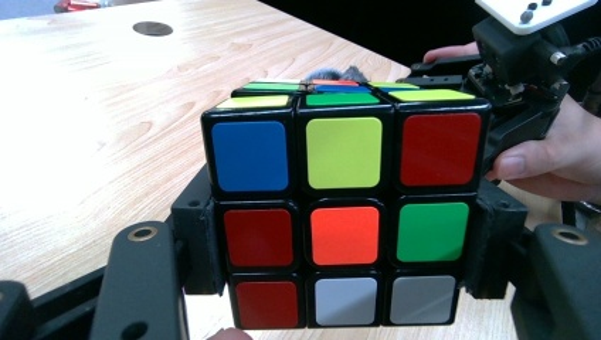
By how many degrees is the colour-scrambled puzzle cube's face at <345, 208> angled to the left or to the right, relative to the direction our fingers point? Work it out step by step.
Normal (right, down, forward): (-0.03, 0.29, -0.96)
Fingers: (0.00, -0.30, 0.95)
Result: Left by 2°
